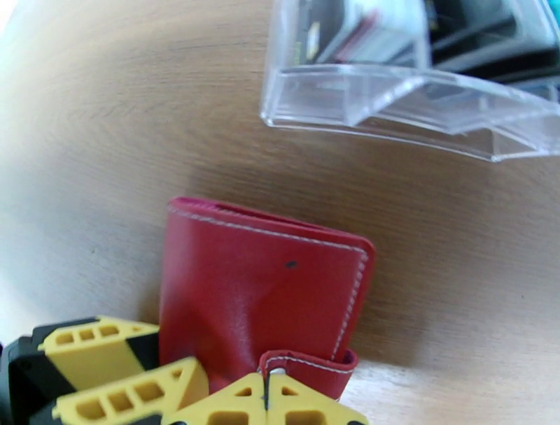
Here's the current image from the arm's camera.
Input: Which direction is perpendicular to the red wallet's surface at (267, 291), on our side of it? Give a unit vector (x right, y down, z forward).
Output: [-0.17, 0.03, -0.99]
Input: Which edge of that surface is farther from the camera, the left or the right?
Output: left
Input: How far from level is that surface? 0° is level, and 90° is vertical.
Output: 5°
